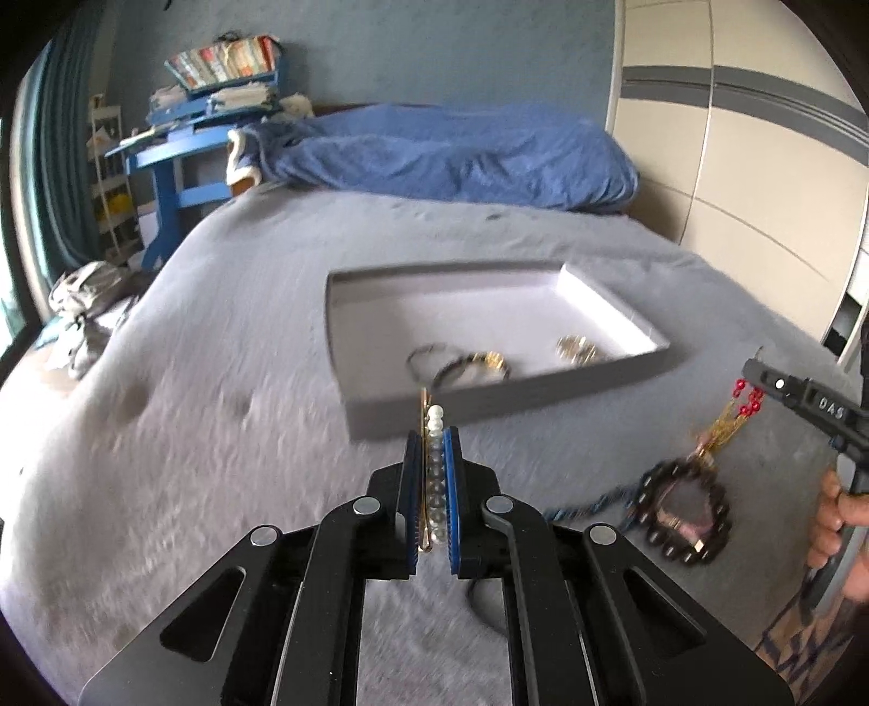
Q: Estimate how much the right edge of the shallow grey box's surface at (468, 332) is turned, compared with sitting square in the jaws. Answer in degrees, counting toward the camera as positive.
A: -3
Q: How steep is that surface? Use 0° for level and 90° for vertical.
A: 1°.
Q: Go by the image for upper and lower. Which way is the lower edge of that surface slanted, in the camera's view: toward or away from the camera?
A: Toward the camera.
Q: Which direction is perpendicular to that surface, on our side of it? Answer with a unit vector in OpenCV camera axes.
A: x=0.07, y=-0.79, z=-0.61
